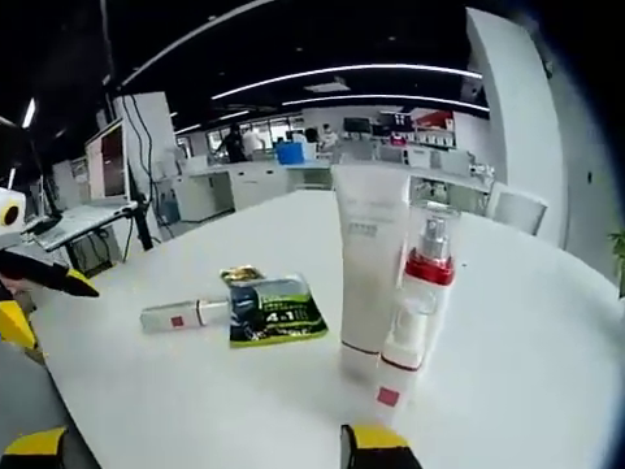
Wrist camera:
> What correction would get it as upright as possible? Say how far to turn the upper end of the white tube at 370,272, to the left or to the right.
turn it 1° to the left
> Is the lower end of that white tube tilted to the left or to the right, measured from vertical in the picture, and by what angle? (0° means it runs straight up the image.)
5° to the left
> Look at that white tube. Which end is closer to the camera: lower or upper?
the upper end
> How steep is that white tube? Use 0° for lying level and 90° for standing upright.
85°
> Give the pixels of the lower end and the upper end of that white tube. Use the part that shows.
353,377 and 371,165
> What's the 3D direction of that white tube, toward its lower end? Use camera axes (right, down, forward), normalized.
[0.01, 0.97, 0.23]
